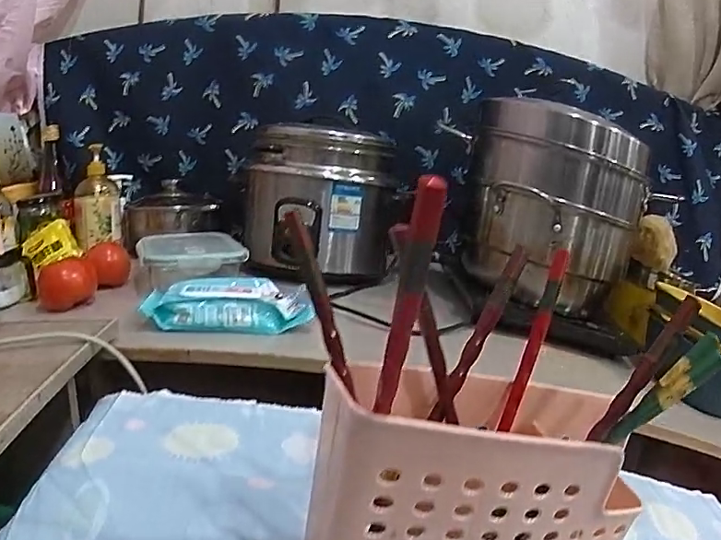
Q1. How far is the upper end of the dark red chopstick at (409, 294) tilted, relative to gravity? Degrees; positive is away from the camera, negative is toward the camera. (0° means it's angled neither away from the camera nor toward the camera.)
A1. -17

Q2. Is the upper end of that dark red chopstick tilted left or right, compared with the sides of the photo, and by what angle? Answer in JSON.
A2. {"direction": "right", "degrees": 13}

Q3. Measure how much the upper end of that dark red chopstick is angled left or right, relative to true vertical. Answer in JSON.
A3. {"direction": "right", "degrees": 2}

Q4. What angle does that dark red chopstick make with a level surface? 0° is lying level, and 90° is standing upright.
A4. 73 degrees

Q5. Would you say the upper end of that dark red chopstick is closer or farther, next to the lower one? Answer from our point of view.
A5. closer

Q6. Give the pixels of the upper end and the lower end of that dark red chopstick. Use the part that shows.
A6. (434, 175) and (380, 414)

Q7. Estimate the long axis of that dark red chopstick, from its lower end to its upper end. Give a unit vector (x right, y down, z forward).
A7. [0.14, -0.86, -0.50]

